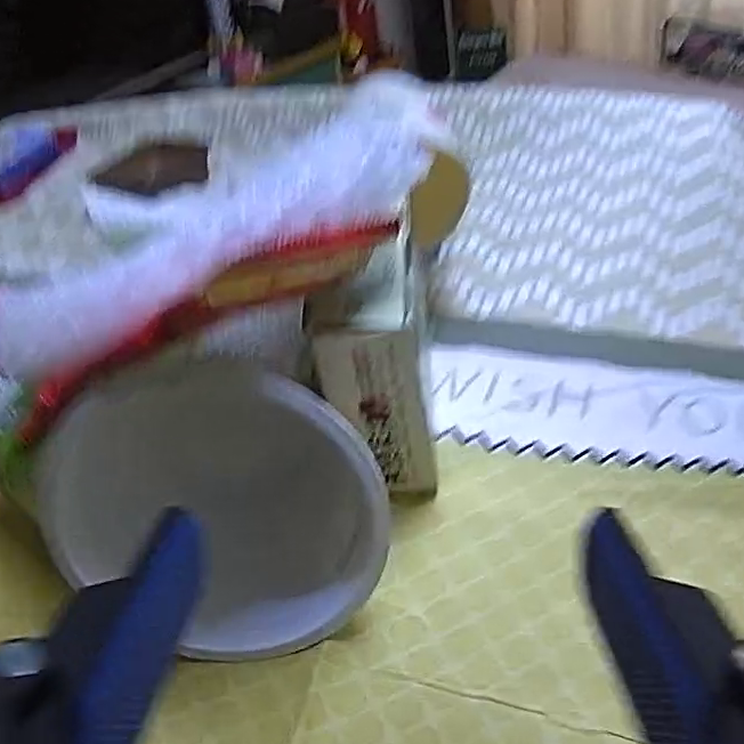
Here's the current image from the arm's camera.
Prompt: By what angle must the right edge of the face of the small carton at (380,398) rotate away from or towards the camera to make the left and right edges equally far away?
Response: Turn it 2 degrees towards the camera

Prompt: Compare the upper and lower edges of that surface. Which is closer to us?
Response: The upper edge

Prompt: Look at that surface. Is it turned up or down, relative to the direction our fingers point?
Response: Down

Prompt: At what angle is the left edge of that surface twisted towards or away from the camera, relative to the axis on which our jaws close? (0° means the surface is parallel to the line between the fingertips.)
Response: 2 degrees towards the camera

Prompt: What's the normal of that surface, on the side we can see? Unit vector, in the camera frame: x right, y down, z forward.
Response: [0.01, 0.64, -0.77]

